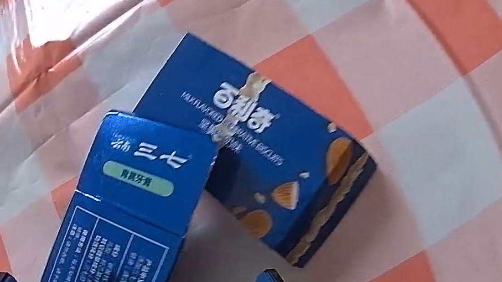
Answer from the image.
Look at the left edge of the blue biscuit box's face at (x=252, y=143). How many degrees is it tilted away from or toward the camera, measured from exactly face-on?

Away from the camera by 11°.

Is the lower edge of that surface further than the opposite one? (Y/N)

N

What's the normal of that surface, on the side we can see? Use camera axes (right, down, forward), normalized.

x=-0.19, y=-0.20, z=-0.96

